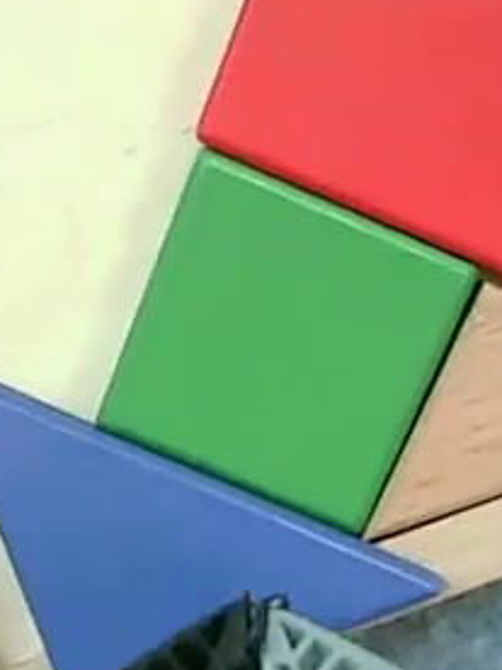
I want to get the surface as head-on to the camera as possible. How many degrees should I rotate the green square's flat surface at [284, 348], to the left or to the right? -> Turn it 4° to the right
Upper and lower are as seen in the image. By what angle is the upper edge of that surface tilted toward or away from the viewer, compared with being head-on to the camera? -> 6° toward the viewer
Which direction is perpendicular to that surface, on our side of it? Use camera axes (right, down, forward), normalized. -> (-0.10, 0.09, -0.99)
